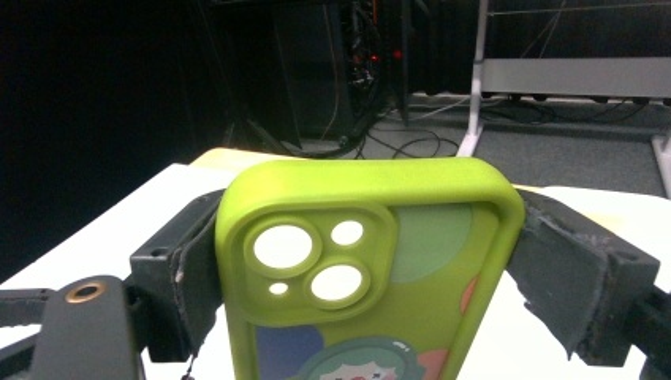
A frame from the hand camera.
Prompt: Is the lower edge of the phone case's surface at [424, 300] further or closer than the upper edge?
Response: further

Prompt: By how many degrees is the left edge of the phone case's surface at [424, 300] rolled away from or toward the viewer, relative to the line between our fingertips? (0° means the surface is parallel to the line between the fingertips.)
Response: 9 degrees toward the viewer

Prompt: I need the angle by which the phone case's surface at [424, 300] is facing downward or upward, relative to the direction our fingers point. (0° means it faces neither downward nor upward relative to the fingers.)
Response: 9 degrees downward

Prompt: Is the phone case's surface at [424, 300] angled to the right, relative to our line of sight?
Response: yep

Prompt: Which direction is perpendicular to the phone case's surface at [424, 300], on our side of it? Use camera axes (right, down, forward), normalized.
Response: (0.16, 0.45, -0.88)

